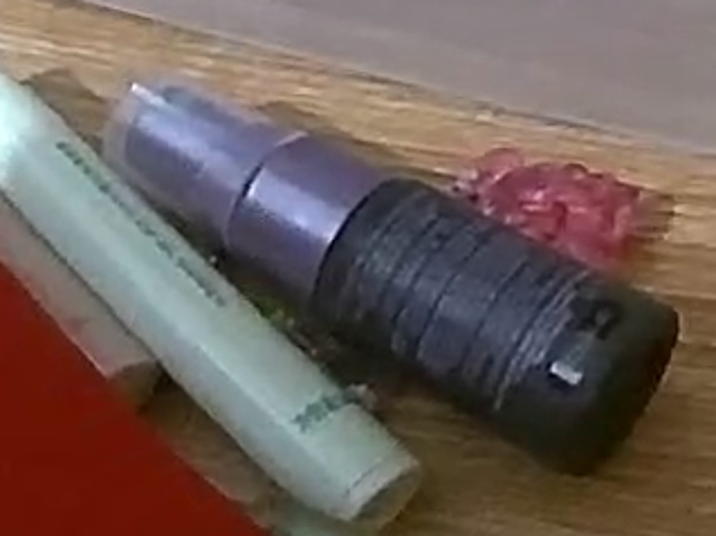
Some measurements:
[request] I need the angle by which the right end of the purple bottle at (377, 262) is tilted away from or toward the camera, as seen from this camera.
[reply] toward by 29°
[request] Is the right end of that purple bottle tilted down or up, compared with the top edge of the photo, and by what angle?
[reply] down by 29°
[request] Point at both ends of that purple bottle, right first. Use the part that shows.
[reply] (647, 407) and (111, 107)
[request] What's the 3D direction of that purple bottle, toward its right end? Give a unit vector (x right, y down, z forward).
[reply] (0.76, 0.45, -0.47)
